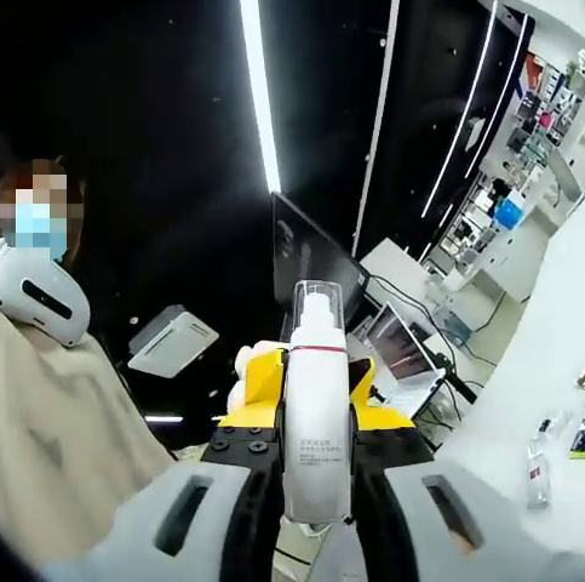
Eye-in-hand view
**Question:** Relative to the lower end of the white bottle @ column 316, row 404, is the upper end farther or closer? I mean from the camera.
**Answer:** farther

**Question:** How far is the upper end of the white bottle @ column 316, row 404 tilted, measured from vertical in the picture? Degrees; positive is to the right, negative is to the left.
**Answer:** 1

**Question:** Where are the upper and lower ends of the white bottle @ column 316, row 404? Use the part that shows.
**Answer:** column 318, row 281 and column 315, row 523

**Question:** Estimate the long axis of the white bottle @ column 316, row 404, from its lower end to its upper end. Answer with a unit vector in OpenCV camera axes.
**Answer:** x=0.07, y=-0.83, z=0.56

